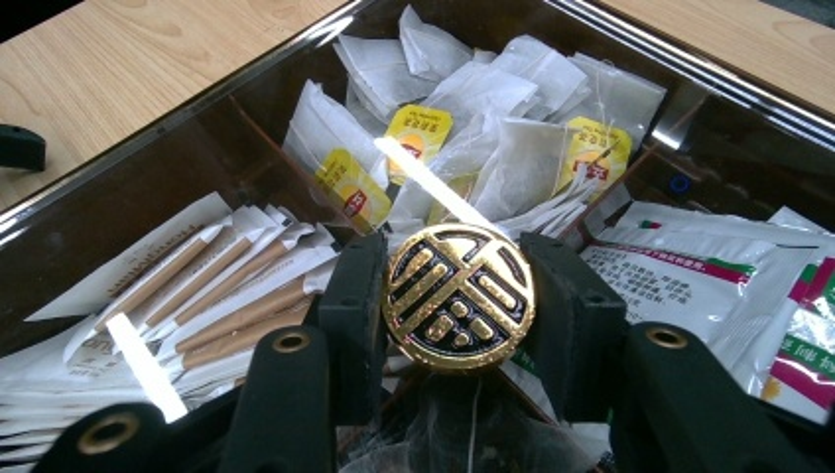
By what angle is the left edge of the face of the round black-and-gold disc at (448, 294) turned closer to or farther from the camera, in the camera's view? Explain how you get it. Normal (right, down, forward): [-0.09, -0.40, -0.91]
Result: farther by 2°
